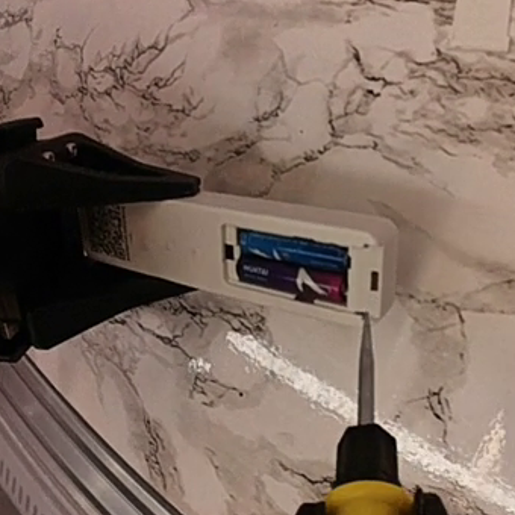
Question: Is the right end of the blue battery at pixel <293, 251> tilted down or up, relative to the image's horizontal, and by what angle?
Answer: Down by 11 degrees

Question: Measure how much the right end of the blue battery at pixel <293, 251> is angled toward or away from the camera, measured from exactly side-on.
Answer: Toward the camera by 26 degrees

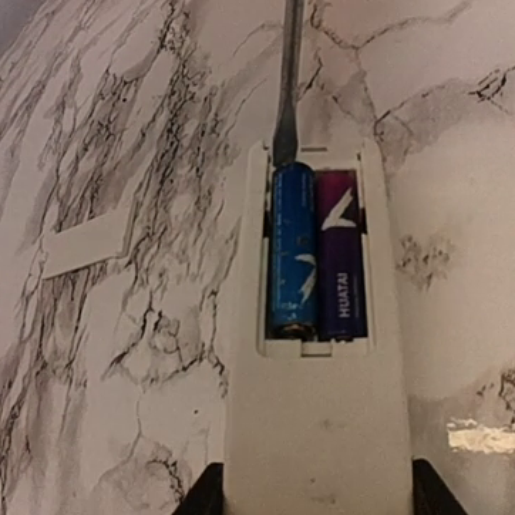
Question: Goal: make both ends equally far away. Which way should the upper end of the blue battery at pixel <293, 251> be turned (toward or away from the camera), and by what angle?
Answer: Turn it toward the camera by 31 degrees

